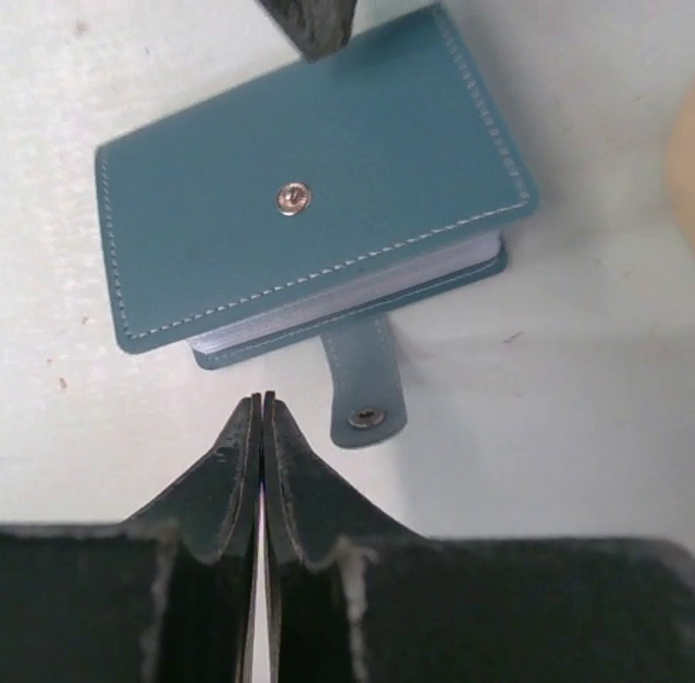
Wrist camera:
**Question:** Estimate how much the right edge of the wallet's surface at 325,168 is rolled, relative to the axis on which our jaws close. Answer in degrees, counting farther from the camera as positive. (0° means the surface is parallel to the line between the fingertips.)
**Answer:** -17

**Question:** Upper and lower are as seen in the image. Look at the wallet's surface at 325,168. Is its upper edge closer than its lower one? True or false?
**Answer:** false

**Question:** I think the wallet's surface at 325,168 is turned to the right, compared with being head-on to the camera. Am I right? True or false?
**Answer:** false

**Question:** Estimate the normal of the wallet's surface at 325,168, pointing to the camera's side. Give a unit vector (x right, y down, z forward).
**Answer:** x=-0.17, y=-0.39, z=-0.91

